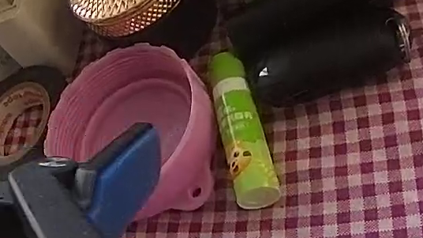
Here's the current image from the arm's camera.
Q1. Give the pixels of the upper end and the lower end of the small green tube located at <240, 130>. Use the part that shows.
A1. <220, 50> and <262, 209>

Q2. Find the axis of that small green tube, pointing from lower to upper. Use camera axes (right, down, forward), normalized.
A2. x=-0.16, y=-0.76, z=0.63

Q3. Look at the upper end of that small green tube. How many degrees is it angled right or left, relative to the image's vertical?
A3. 15° left

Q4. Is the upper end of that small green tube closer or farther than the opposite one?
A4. farther

